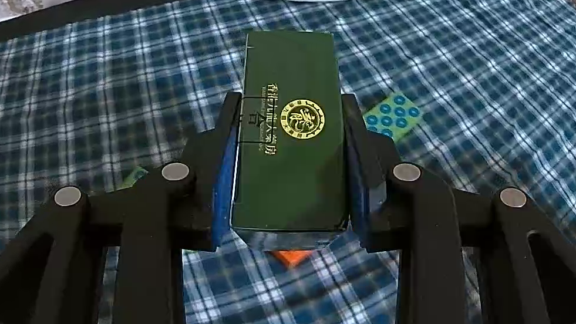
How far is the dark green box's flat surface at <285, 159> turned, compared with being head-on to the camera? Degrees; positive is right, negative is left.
-1
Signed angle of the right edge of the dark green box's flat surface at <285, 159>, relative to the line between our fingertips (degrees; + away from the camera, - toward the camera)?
-2
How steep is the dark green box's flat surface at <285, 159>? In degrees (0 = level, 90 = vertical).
11 degrees
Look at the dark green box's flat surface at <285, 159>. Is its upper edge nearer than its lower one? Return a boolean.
False
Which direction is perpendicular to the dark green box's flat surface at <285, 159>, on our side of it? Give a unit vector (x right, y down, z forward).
[-0.02, -0.31, -0.95]
